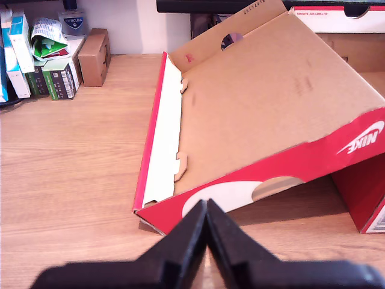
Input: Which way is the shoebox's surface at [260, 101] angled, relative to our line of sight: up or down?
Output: up
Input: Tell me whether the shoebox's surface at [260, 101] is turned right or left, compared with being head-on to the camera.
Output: left
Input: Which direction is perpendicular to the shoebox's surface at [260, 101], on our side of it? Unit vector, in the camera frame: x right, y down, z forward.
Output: (-0.53, -0.65, -0.54)
